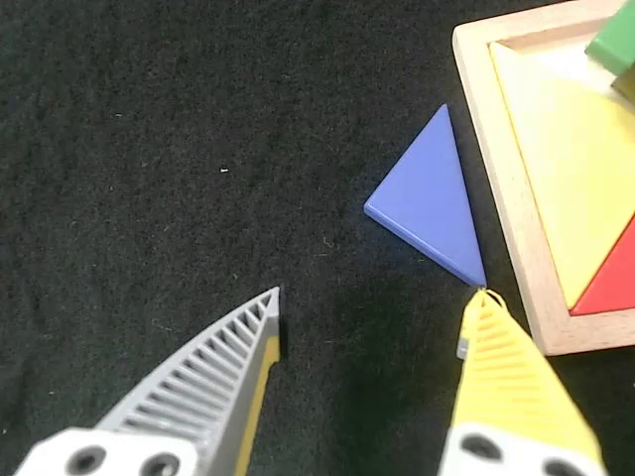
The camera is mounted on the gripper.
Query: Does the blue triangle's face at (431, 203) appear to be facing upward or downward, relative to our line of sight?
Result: up
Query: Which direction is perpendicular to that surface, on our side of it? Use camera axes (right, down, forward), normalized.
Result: (-0.13, -0.28, -0.95)
